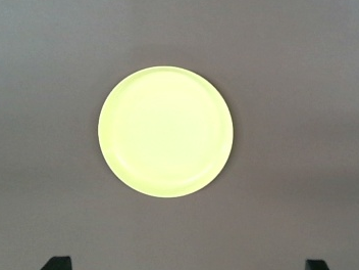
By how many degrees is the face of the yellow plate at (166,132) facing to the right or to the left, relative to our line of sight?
Left by 7°.
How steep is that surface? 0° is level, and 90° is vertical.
0°.
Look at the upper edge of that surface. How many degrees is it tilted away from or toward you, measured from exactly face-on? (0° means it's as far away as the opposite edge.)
Toward by 13°.
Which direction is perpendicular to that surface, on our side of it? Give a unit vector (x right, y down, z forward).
(-0.09, 0.22, -0.97)
